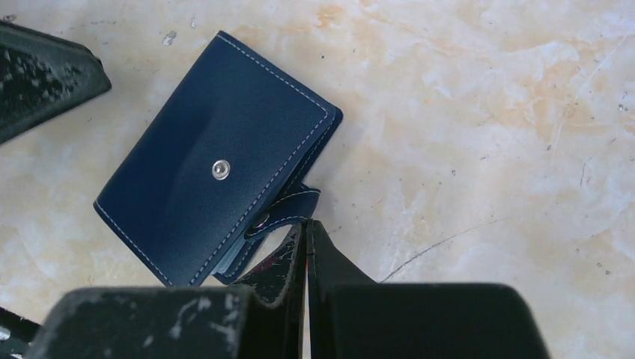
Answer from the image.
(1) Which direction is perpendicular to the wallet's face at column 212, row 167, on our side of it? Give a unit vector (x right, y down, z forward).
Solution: (-0.11, -0.13, -0.99)
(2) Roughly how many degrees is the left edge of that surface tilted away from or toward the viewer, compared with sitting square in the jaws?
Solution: Away by 7 deg
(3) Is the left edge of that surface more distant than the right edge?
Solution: Yes
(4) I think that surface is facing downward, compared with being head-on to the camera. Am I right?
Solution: No
